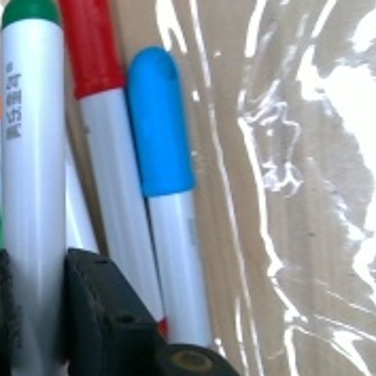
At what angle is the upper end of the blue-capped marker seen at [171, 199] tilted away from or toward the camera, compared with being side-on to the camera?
7° toward

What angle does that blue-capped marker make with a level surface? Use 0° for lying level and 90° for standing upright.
1°

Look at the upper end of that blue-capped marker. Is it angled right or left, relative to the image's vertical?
Left

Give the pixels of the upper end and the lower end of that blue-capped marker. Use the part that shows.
[147, 48] and [194, 346]

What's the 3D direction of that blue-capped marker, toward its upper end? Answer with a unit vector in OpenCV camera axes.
x=-0.16, y=-0.98, z=-0.09

